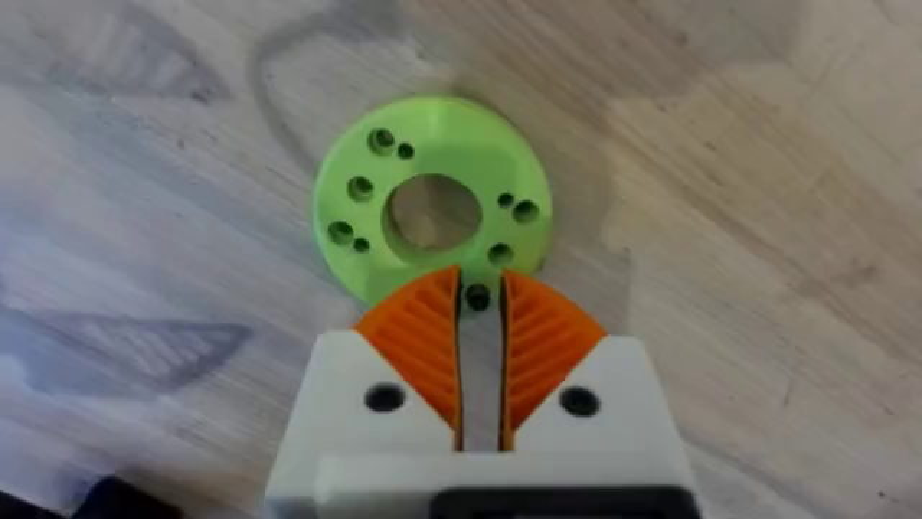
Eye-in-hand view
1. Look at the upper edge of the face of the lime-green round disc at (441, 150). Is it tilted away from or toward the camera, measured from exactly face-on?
toward
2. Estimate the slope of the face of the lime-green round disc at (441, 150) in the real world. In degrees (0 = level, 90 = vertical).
2 degrees
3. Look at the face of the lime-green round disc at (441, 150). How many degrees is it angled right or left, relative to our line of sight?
0 degrees
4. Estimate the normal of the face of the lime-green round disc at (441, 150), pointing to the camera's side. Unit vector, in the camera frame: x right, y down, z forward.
[0.03, 0.43, -0.90]
